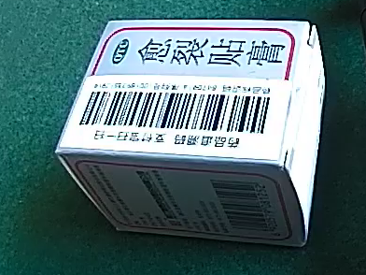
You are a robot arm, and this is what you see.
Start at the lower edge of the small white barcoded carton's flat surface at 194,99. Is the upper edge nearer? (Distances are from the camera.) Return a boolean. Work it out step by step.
Normal (right, down, forward): (-0.27, -0.53, -0.80)
Result: False

